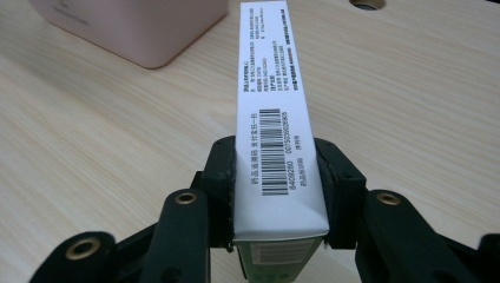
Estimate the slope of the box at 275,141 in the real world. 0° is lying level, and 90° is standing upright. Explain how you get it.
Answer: Ends: upper 266,0; lower 285,282
Axis, lower to upper (right, down, forward): (0.00, -0.83, 0.55)
Up: (-0.01, -0.55, -0.83)
Result: 0 degrees
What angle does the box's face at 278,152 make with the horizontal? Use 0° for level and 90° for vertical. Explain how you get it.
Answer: Normal (right, down, forward): (-0.04, -0.56, -0.83)
Up: (-0.01, -0.55, -0.83)
Result: 2 degrees
